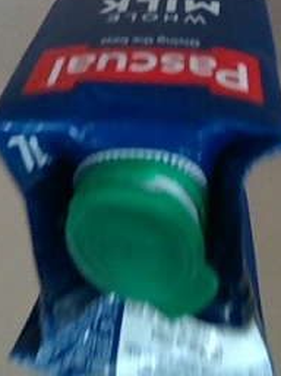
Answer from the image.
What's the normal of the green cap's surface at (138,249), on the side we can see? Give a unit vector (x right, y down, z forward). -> x=-0.15, y=0.58, z=-0.80
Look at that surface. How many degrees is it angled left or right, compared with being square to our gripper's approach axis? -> left by 5°
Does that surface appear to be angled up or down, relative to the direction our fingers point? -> down
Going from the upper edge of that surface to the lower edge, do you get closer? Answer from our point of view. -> nope
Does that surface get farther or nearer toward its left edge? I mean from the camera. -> farther
